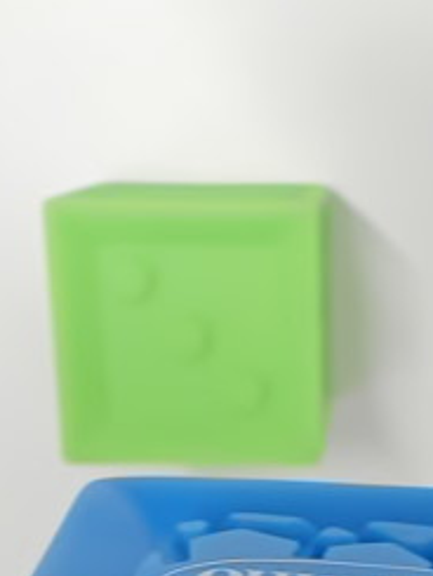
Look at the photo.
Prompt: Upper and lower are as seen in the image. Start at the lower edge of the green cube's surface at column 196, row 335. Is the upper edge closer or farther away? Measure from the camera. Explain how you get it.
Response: Normal (right, down, forward): [-0.09, 0.13, -0.99]
Result: Closer

